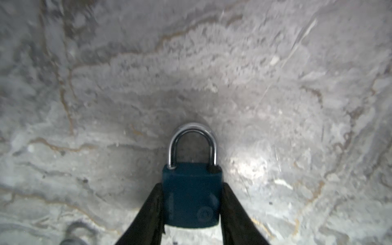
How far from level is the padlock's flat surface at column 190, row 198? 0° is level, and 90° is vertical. 8 degrees
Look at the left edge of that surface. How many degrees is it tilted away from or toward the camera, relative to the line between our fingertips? 2 degrees away from the camera
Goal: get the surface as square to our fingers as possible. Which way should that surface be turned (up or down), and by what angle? turn it 24 degrees down
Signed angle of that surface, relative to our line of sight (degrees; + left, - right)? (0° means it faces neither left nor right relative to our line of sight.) 2
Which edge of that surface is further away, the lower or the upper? the lower edge
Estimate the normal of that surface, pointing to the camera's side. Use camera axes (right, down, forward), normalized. [0.01, 0.09, -1.00]
